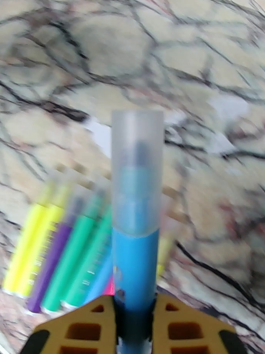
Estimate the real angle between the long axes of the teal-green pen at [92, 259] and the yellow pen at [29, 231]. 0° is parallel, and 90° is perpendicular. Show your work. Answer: Ends: lower [71, 308]; upper [113, 208]
Axis, upper to lower (right, down, forward): (-0.38, 0.91, -0.15)
Other ends: upper [56, 169]; lower [6, 292]
Other axis, lower to upper: (0.39, -0.90, 0.17)
Result: 2°
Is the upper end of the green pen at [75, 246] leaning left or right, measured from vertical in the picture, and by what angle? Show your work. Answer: Ends: upper [106, 178]; lower [47, 312]
Result: right by 24°
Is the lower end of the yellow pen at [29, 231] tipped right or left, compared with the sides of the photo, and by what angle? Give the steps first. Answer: Ends: lower [6, 292]; upper [56, 169]
Result: left by 22°
